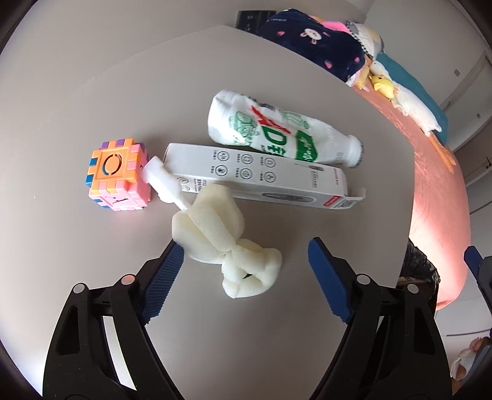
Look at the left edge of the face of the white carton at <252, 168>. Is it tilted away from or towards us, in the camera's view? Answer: Towards.
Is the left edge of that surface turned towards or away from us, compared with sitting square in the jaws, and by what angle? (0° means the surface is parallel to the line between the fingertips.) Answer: 10 deg towards.
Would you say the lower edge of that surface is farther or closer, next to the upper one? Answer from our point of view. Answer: Closer.
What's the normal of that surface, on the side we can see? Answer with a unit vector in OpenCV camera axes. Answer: (0.18, -0.29, -0.94)
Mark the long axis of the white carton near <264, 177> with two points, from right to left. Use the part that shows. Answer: <364, 197> and <163, 161>
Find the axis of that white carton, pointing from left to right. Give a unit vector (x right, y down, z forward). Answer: (0.98, 0.14, 0.17)
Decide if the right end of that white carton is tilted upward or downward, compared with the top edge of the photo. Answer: Down.
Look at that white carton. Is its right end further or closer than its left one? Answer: Further.
